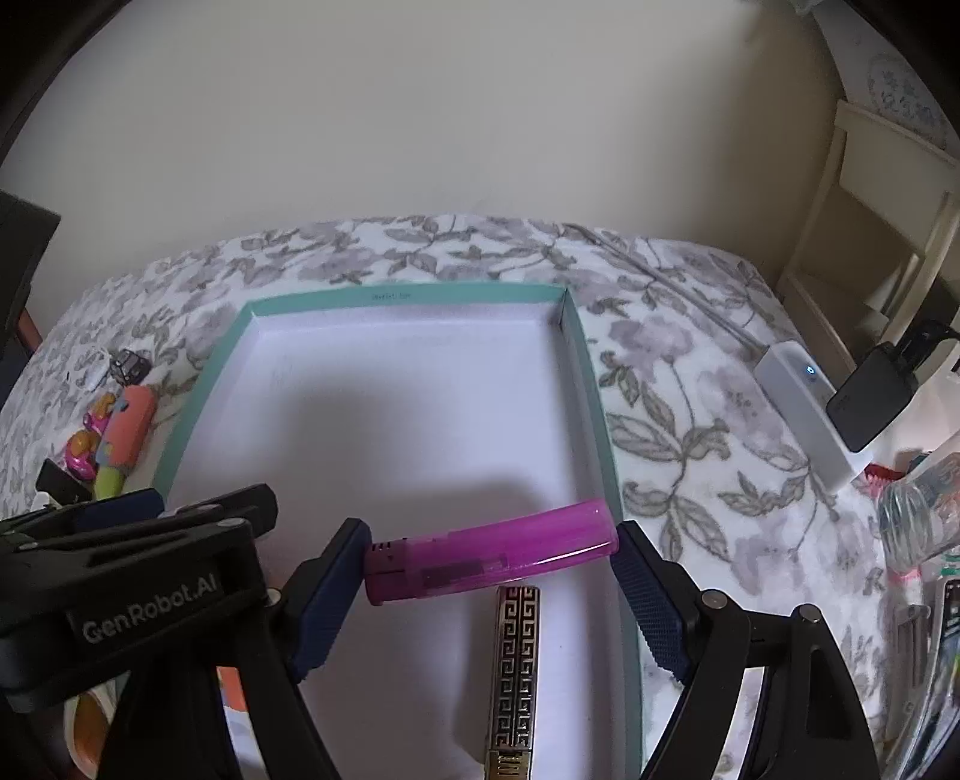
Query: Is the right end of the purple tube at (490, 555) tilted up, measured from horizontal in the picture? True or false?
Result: true
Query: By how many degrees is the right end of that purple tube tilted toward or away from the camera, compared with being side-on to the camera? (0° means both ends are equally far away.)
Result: away from the camera by 1°
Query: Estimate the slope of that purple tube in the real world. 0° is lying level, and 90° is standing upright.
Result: 4°
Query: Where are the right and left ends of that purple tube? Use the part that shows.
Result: (613, 521) and (364, 579)
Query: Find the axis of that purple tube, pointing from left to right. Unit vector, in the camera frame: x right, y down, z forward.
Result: [0.98, -0.20, 0.09]
